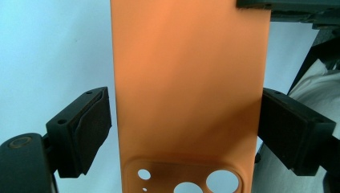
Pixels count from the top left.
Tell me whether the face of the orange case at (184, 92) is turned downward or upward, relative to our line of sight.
Down.

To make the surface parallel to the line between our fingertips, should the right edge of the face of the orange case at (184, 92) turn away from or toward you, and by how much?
Turn it away from me by 2 degrees.

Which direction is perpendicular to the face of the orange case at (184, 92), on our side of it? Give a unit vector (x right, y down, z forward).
x=-0.04, y=0.23, z=-0.97

